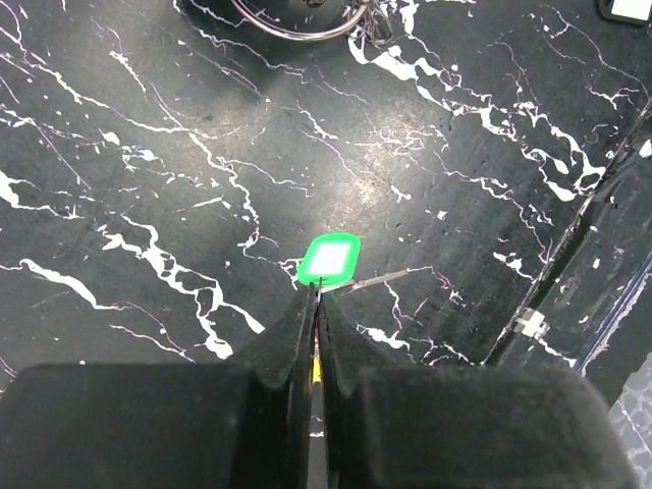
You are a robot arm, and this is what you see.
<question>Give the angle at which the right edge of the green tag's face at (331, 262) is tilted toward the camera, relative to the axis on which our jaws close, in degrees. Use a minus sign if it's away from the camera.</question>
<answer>1</answer>
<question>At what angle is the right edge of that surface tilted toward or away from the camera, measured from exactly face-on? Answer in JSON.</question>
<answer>{"direction": "none", "degrees": 0}</answer>
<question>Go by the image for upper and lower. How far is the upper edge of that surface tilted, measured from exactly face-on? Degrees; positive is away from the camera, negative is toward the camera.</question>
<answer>41</answer>
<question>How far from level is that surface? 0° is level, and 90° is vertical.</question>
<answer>54°</answer>
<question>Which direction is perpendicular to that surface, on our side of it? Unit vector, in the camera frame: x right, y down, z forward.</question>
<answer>x=-0.01, y=-0.69, z=-0.73</answer>
